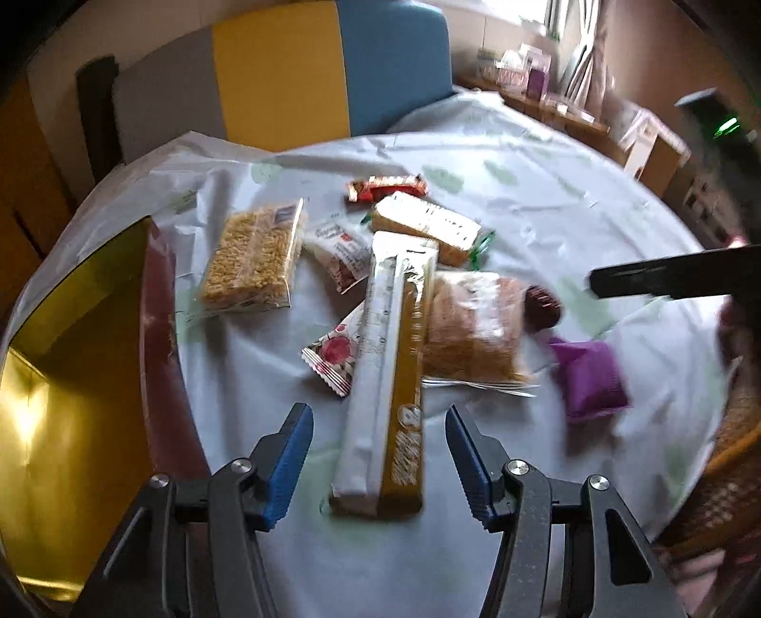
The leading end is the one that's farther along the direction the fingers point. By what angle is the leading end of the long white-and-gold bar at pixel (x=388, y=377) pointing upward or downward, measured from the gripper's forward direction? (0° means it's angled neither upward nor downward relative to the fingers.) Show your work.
Ends: upper (x=402, y=233); lower (x=372, y=520)
Axis, lower to upper (right, down, forward): x=0.11, y=-0.83, z=0.54
Fingers: x=-0.02, y=-0.19, z=0.98
Result: upward by 46°
